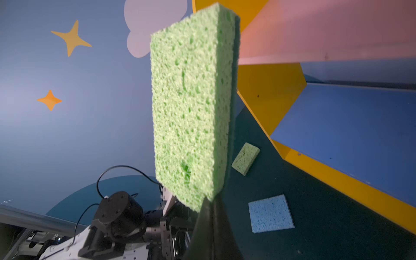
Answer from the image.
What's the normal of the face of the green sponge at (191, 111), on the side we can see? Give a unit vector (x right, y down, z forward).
x=-0.66, y=0.17, z=-0.73
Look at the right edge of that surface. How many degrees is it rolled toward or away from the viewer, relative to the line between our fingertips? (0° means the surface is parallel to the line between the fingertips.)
toward by 42°
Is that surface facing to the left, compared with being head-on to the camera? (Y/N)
Y
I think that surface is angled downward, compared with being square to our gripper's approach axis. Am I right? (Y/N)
N
